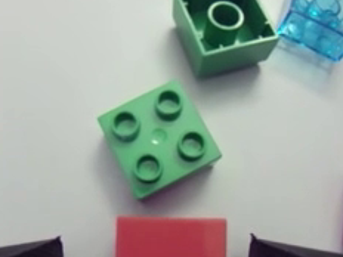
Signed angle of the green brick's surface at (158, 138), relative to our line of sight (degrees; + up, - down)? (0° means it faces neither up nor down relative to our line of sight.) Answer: 14
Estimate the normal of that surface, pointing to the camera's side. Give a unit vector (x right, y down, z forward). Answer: (0.07, -0.27, -0.96)
